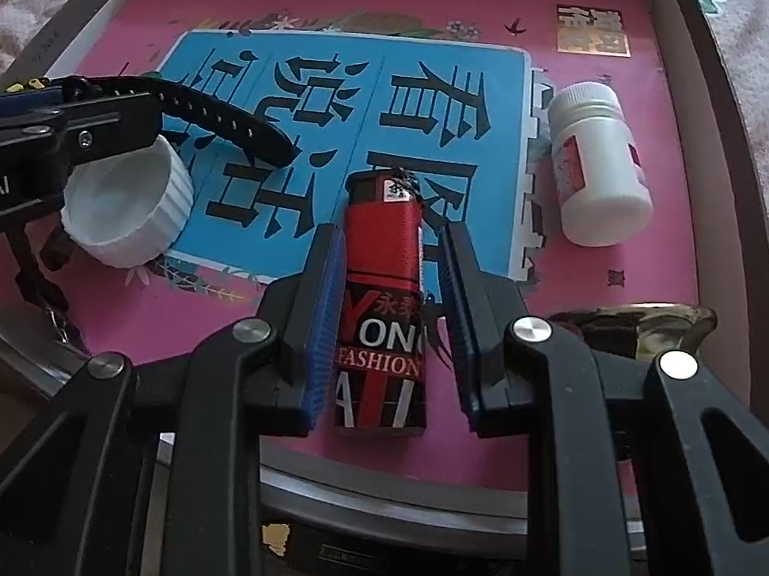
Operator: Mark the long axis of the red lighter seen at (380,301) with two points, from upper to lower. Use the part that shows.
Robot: (382,168) and (378,432)
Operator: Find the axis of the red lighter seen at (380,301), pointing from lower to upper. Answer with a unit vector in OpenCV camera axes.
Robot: [0.01, -0.93, 0.36]
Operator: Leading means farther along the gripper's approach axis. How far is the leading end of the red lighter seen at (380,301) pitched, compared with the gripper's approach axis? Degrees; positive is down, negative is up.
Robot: -34
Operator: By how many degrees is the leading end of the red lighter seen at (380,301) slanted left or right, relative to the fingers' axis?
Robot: 0°
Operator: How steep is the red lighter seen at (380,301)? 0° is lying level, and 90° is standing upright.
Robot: 2°
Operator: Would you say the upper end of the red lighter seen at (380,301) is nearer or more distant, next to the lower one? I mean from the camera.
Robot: more distant
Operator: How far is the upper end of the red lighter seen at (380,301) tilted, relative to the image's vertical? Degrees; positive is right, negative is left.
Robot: 1
